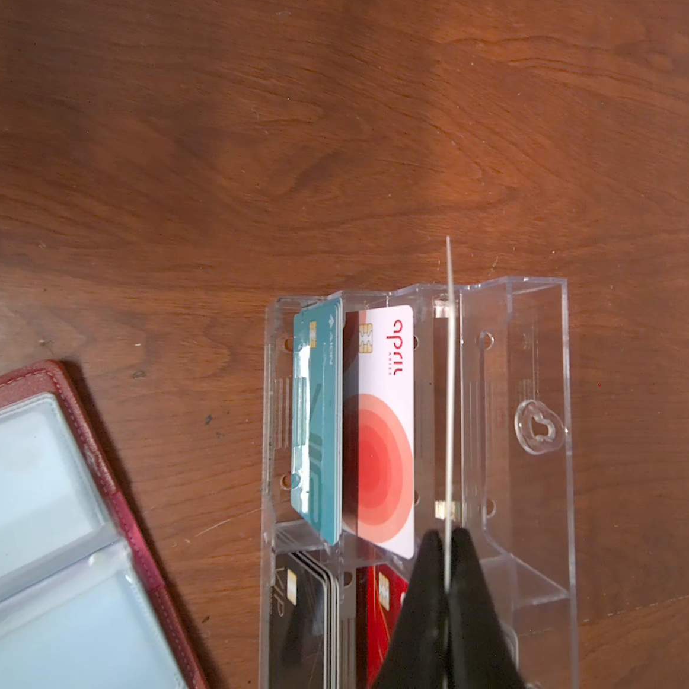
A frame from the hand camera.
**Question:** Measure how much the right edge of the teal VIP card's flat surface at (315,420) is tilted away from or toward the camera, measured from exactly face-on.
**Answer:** Toward by 67 degrees

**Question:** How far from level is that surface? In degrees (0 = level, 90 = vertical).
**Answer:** 70 degrees

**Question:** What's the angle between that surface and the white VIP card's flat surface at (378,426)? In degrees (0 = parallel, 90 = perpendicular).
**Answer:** 15 degrees

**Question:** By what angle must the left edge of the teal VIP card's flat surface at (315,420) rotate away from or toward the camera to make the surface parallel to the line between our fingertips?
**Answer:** Turn it toward the camera by 50 degrees

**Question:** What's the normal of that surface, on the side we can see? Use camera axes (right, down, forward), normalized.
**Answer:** (-0.90, -0.01, -0.44)

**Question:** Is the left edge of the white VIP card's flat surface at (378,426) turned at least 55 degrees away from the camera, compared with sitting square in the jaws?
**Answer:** No

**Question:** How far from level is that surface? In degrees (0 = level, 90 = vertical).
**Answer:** 55 degrees

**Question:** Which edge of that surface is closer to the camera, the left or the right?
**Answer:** Right

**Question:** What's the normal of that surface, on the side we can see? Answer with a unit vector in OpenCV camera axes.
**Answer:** (-0.75, -0.02, -0.66)

